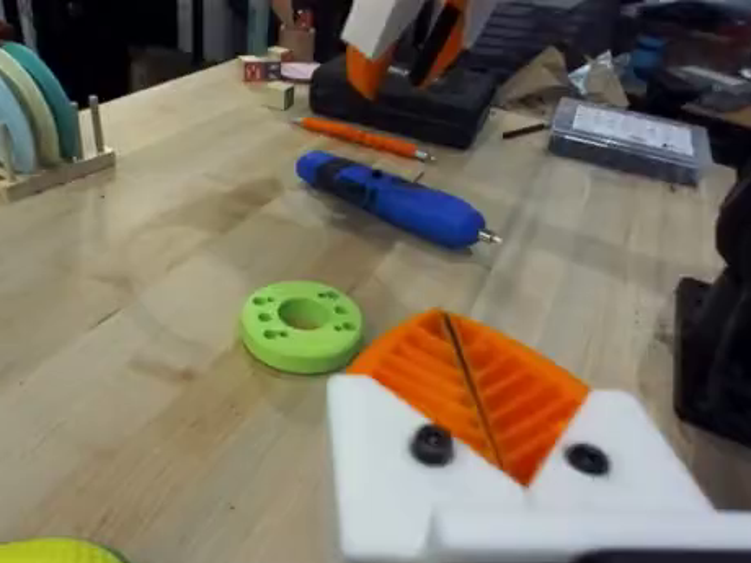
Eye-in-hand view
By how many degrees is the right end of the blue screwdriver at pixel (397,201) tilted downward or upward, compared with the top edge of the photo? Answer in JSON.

{"direction": "down", "degrees": 22}

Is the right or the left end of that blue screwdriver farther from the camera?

left

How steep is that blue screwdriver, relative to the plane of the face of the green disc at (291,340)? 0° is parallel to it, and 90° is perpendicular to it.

2 degrees

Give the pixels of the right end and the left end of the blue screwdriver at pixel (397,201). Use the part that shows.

(500,242) and (298,160)

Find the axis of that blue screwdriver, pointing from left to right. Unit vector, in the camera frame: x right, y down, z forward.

(0.82, 0.41, -0.41)

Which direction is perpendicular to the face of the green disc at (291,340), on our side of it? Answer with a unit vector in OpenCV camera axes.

(0.17, -0.81, -0.57)

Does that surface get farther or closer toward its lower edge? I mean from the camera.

closer

